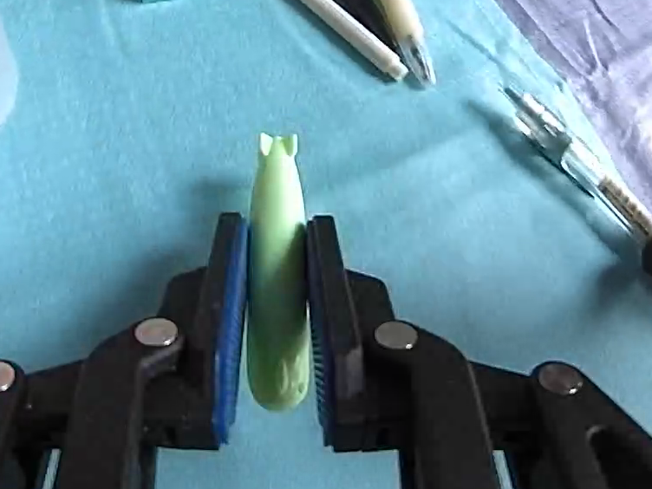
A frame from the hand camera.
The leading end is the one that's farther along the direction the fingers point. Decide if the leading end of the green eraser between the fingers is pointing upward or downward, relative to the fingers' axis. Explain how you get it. Ends: upper <275, 134>; lower <278, 410>
Axis, lower to upper (right, down, forward): (-0.05, -0.97, 0.25)
Fingers: (-0.08, -0.52, 0.85)
Result: Upward
